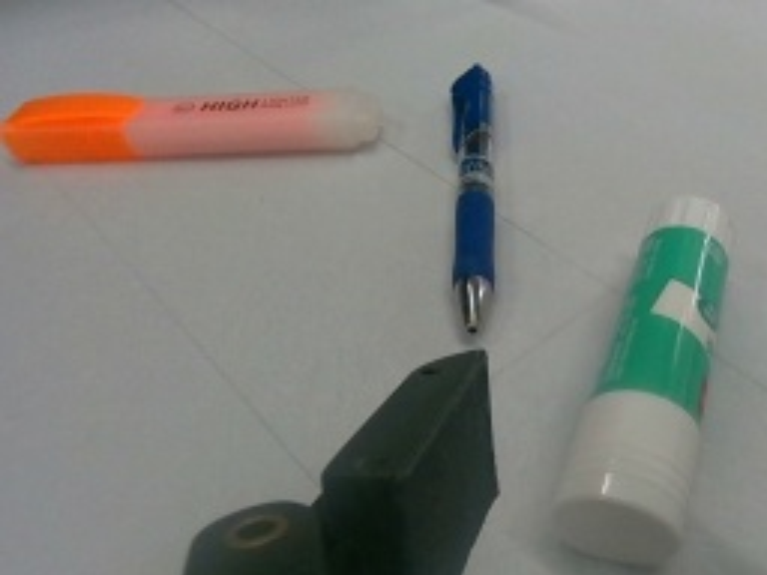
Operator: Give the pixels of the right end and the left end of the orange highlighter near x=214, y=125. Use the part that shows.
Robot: x=380, y=118 and x=0, y=132
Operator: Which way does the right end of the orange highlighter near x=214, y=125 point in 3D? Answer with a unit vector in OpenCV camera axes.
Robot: (0.96, -0.08, -0.27)
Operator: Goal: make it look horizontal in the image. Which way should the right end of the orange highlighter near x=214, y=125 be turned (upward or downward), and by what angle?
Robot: turn it down by 2 deg
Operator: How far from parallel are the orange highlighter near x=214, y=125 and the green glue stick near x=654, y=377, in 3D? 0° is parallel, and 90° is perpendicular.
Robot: 72 deg
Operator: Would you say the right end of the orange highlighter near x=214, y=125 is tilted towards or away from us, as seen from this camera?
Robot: towards
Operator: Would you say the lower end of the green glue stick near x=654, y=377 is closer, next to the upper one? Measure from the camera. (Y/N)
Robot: Y
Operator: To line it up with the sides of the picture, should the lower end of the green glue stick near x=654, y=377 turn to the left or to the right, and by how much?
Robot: turn it right by 13 deg
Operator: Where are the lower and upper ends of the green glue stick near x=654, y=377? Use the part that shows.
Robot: x=611, y=559 and x=697, y=197
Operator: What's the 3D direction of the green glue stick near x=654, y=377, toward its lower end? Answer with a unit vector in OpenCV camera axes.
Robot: (-0.43, 0.68, -0.60)
